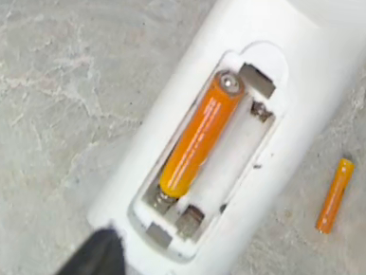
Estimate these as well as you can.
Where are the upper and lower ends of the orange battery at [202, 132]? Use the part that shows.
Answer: [234, 74] and [167, 195]
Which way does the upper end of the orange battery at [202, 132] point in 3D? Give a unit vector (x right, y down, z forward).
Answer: x=0.42, y=-0.73, z=-0.54
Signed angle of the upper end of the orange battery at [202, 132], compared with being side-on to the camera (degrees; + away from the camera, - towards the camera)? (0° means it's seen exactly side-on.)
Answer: -32
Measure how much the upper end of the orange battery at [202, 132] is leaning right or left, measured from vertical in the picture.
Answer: Right by 29°.
